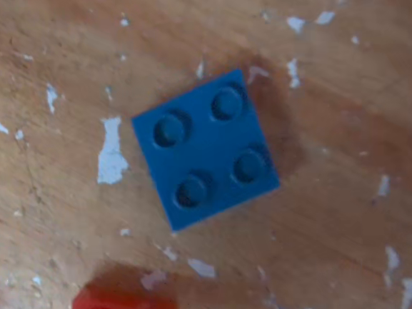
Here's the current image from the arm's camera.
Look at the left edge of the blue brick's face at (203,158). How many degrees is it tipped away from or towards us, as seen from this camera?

towards us by 5 degrees

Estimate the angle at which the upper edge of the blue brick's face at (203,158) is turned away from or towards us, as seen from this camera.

away from us by 7 degrees

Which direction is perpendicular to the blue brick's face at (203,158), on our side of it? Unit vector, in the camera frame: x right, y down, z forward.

(0.09, -0.13, -0.99)

